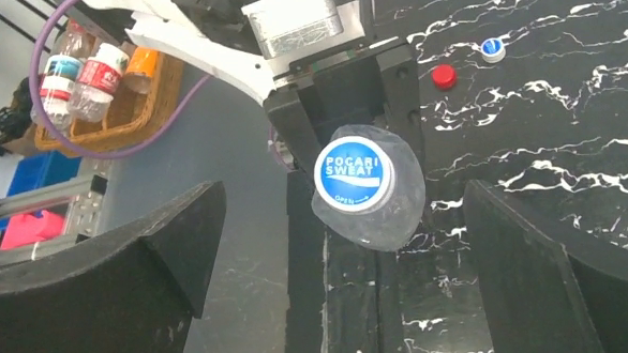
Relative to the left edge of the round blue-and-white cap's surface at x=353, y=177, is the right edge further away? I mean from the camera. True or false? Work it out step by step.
Normal (right, down, forward): [-0.25, -0.01, -0.97]
Result: false
